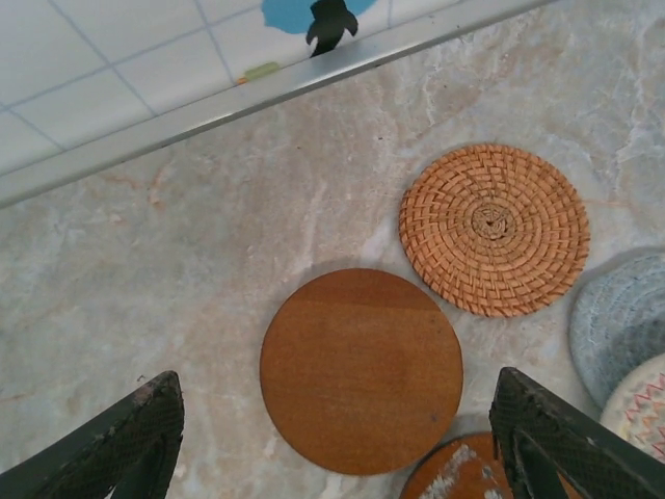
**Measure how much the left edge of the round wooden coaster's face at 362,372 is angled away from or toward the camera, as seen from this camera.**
3° away.

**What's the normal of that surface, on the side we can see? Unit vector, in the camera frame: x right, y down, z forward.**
[-0.12, -0.29, -0.95]

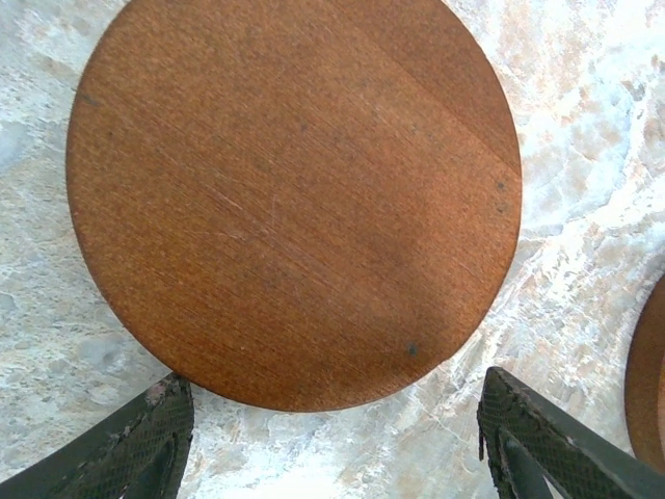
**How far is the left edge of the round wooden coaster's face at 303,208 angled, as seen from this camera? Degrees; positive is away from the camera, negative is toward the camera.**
-14

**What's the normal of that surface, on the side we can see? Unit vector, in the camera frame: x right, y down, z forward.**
[0.30, 0.06, -0.95]

